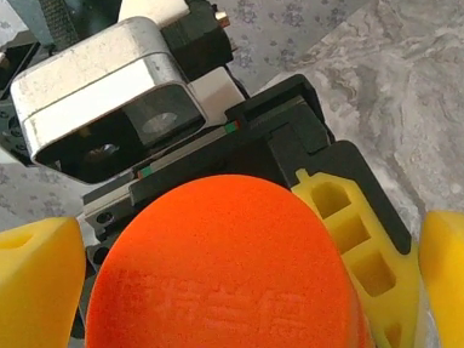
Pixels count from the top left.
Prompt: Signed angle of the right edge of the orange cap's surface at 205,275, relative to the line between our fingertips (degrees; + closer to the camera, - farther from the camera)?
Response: 14

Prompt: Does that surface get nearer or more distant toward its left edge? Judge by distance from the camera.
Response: More distant

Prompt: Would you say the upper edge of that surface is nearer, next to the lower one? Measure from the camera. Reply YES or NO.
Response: NO

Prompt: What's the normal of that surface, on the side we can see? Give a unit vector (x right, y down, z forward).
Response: x=-0.28, y=-0.46, z=-0.84

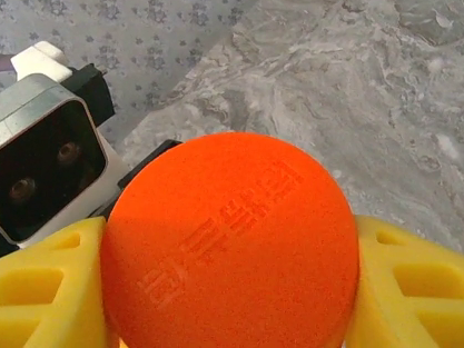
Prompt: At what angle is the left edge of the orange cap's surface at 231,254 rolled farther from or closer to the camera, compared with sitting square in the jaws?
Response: 2 deg farther from the camera

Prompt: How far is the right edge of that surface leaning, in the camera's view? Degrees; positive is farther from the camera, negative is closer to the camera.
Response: -2

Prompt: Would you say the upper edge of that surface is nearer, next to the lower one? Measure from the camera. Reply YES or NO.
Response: NO

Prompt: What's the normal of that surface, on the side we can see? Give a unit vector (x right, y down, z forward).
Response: x=-0.04, y=-0.55, z=-0.84

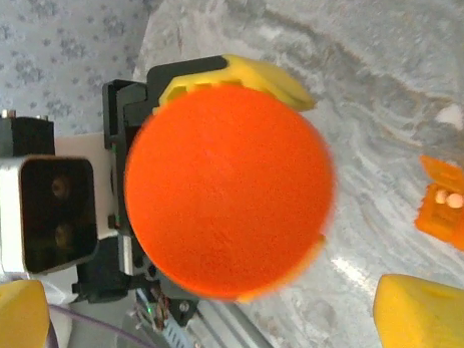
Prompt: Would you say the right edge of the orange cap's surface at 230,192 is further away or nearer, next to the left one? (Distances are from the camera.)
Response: Nearer

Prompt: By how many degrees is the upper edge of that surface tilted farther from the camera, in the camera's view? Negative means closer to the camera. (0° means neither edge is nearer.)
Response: -3

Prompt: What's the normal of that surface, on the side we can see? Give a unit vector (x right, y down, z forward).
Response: x=-0.21, y=0.01, z=-0.98

